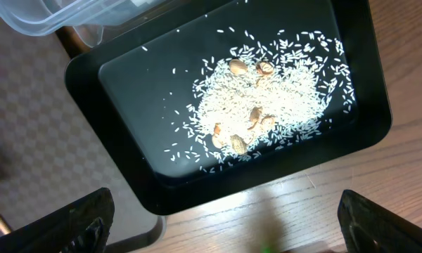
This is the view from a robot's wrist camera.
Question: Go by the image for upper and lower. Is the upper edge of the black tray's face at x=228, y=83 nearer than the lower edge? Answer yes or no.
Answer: Yes.

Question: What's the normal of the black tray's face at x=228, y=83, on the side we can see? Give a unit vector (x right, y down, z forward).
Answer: (-0.08, 0.34, -0.94)

